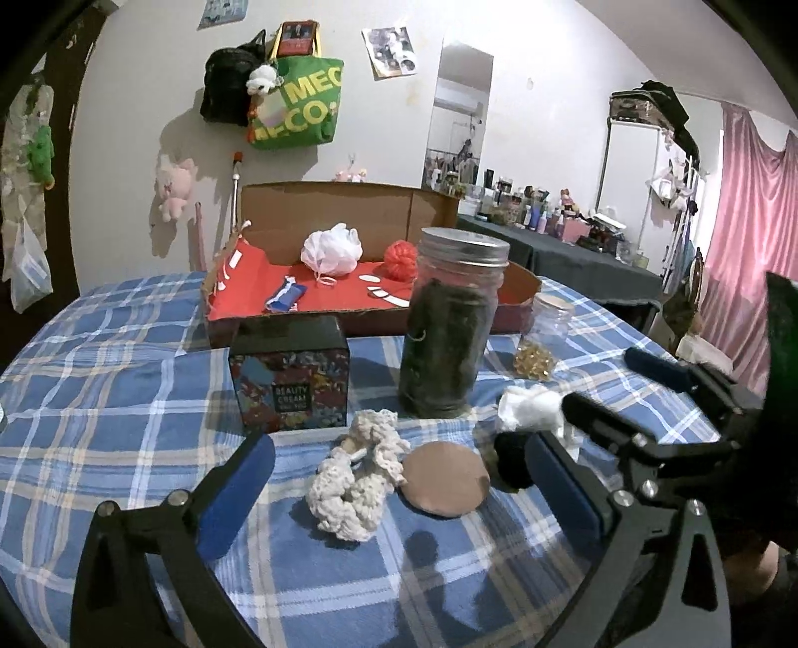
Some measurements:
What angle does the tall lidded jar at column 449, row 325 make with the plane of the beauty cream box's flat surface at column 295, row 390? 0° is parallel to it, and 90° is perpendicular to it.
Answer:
4°
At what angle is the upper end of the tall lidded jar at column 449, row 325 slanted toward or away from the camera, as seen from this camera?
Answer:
26° toward the camera
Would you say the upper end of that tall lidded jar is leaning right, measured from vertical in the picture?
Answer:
yes
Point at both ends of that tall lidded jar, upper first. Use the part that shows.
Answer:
column 463, row 230 and column 432, row 420
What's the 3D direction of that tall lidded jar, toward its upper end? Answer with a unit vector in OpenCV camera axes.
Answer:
[0.08, -0.91, -0.41]
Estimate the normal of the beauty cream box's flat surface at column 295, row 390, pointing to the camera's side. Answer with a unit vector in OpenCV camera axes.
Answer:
[0.32, 0.47, -0.82]
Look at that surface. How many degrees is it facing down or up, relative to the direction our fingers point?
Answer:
18° down
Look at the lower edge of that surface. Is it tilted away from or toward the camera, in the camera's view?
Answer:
away from the camera
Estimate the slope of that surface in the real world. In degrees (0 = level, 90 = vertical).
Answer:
90°
